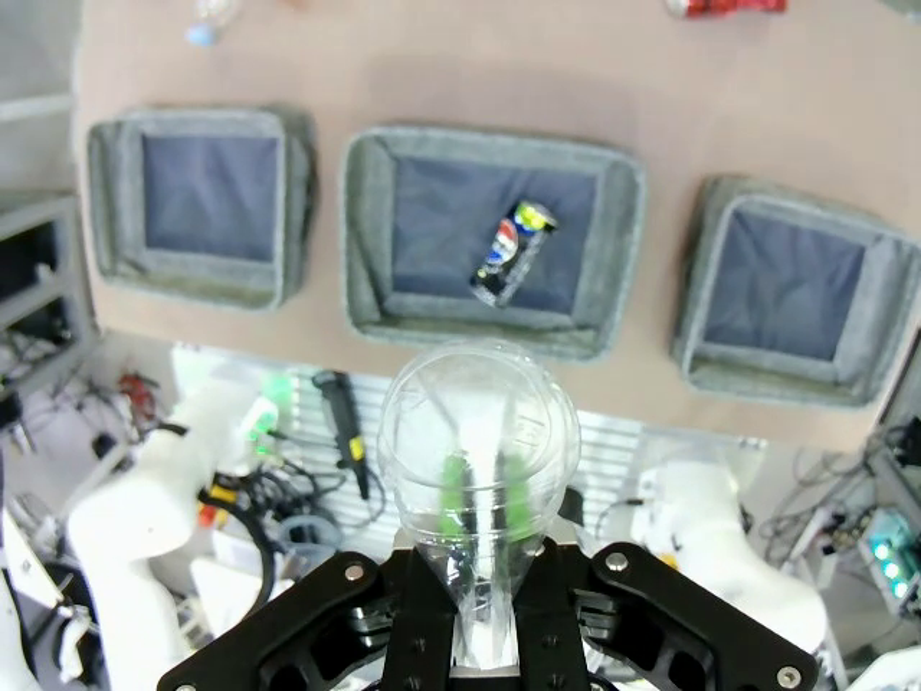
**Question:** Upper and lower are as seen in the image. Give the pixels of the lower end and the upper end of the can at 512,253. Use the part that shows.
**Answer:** 484,301 and 540,205

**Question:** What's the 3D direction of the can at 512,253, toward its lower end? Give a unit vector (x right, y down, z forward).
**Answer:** x=-0.45, y=0.78, z=0.44

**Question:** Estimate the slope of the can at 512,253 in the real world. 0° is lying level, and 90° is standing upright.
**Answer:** 2°

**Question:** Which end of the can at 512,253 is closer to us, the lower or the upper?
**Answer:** Upper

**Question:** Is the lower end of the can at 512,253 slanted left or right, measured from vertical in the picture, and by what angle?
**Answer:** 30° left

